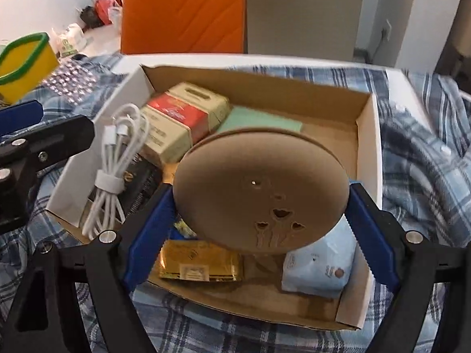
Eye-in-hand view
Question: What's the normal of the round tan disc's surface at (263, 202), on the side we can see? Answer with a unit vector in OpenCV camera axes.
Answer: x=-0.13, y=0.65, z=-0.75

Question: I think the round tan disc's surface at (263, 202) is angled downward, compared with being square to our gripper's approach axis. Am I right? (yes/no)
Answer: yes

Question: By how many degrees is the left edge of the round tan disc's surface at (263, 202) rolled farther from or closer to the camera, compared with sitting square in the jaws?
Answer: farther from the camera by 3 degrees

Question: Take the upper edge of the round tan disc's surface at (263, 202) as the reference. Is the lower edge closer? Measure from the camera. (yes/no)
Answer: no

